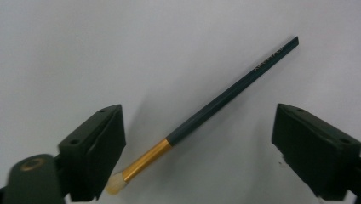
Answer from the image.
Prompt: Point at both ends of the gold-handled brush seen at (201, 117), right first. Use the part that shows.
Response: (298, 39) and (107, 191)

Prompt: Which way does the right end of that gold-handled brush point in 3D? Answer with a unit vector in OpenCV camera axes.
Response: x=0.78, y=-0.62, z=0.02

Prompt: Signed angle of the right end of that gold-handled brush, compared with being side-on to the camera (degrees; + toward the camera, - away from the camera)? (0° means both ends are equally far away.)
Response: -5

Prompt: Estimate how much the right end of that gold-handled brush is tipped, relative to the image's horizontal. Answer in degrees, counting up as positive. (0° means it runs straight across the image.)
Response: 38

